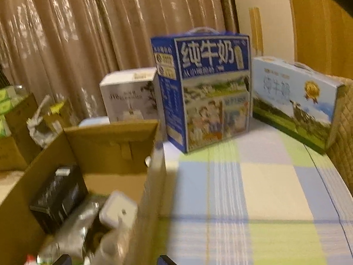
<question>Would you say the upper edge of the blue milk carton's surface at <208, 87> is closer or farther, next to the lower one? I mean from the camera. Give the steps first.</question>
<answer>Normal (right, down, forward): (0.50, 0.37, -0.78)
Result: Closer.</answer>
